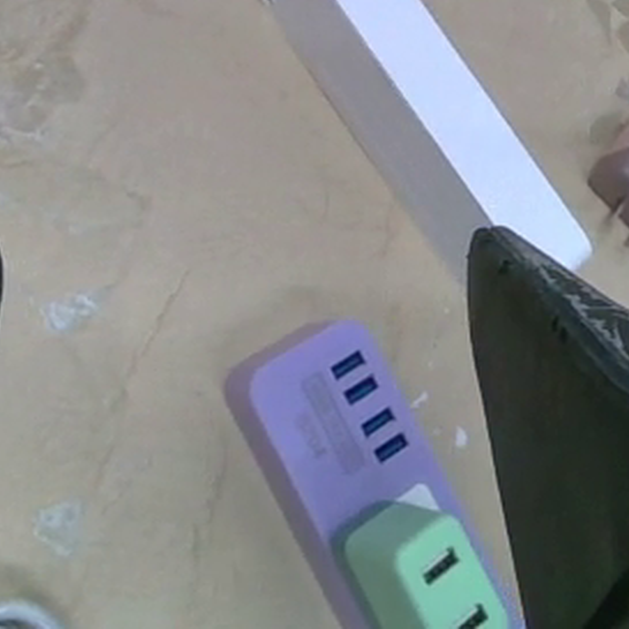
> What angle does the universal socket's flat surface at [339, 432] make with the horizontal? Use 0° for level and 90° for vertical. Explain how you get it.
Normal (right, down, forward): (0.29, -0.10, -0.95)
Up: (0.34, -0.07, -0.94)
Result: 4°
